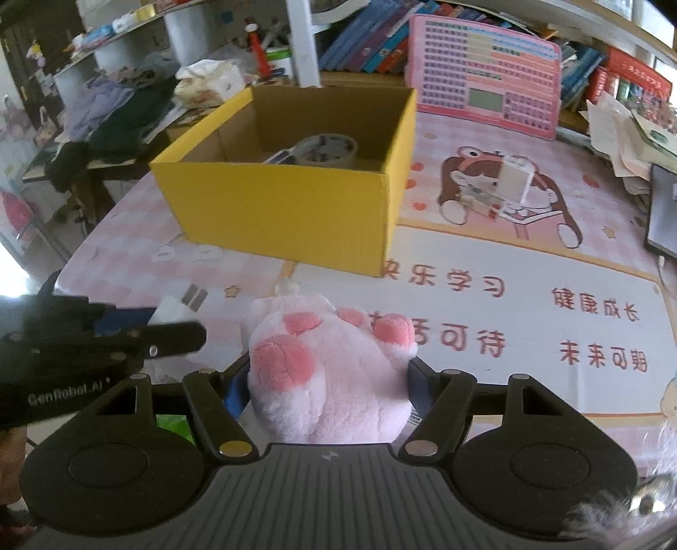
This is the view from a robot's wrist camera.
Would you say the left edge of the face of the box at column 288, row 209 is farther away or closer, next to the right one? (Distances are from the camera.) farther away
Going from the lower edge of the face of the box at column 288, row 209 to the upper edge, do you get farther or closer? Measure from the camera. closer
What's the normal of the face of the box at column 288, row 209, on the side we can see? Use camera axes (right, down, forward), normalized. (-0.29, 0.77, -0.57)
